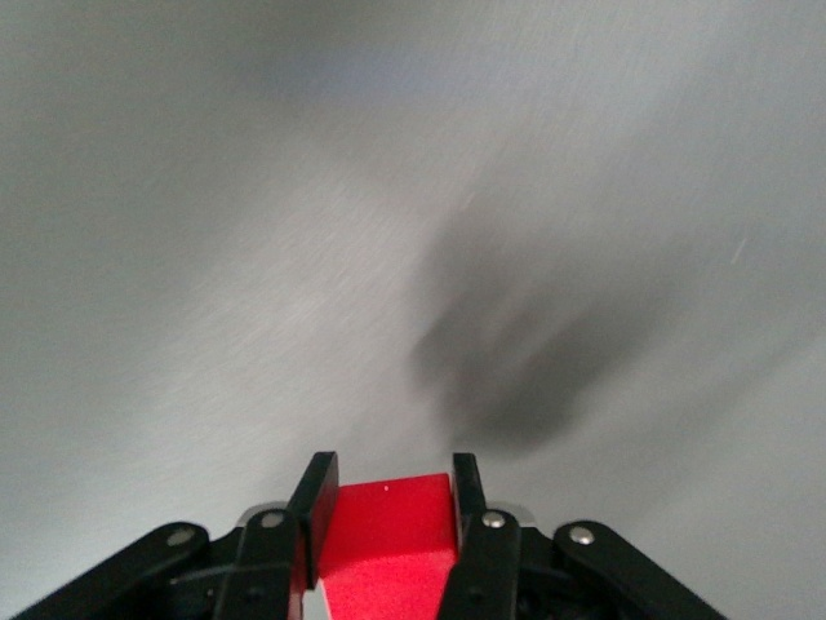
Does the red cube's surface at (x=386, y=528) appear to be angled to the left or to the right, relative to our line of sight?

To the left

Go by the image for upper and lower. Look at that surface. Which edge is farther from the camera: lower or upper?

The upper edge

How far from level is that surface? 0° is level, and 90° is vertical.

85 deg

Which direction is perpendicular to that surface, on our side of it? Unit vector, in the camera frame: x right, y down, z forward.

[-0.08, -0.92, -0.38]

